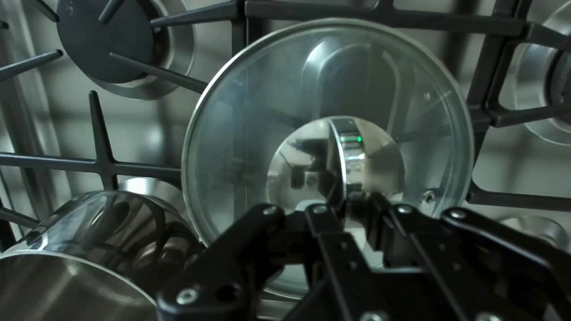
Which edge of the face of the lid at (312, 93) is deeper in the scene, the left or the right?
right
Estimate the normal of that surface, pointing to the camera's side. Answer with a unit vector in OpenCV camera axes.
[0.08, 0.33, -0.94]
